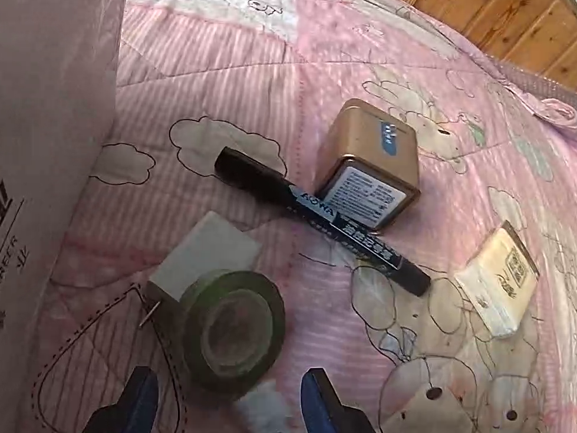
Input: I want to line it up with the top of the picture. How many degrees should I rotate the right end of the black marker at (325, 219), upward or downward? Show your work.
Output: Ends: right (429, 289); left (217, 157)
Result: turn it up by 32°
